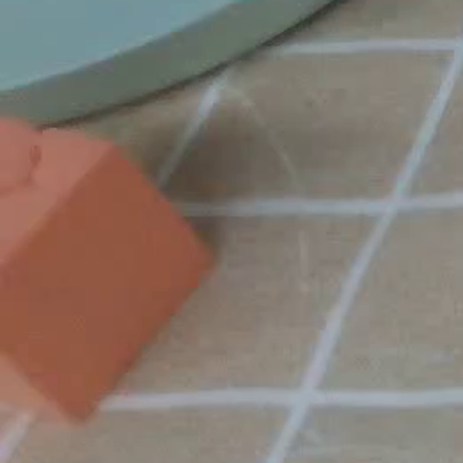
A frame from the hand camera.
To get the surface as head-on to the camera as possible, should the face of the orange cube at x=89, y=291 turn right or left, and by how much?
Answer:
turn it left by 41°
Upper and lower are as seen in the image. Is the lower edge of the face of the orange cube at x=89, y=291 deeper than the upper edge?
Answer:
yes
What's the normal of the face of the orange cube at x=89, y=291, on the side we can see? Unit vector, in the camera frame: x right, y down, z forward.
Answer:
x=0.67, y=0.25, z=-0.70
